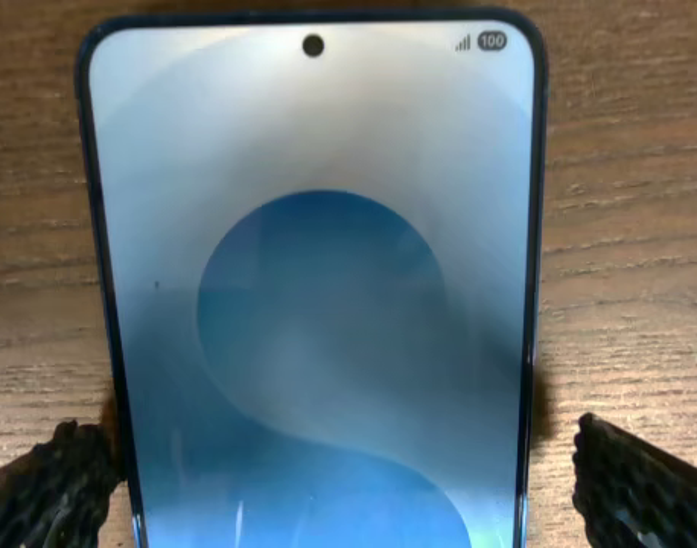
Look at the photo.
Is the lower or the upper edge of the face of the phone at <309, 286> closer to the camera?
upper
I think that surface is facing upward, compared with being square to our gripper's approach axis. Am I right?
yes
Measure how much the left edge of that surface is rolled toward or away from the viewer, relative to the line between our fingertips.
3 degrees toward
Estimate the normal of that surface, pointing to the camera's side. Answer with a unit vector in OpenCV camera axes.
x=0.05, y=0.21, z=-0.98
